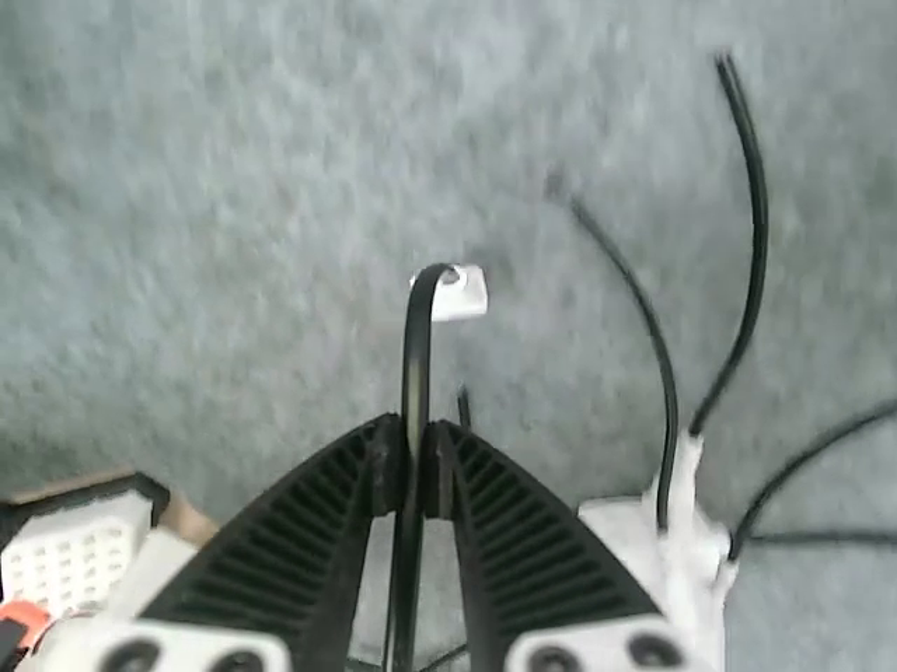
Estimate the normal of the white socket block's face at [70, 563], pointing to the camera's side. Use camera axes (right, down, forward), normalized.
[0.13, 0.42, -0.90]
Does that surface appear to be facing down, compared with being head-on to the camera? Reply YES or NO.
YES
